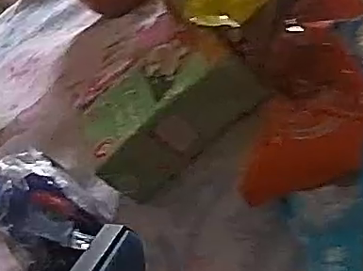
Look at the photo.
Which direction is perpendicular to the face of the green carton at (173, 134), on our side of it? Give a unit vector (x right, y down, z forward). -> [0.15, 0.27, -0.95]
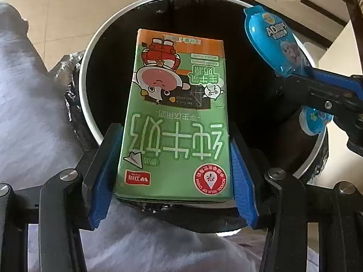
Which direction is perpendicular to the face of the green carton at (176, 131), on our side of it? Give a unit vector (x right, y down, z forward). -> [0.16, -0.34, -0.93]
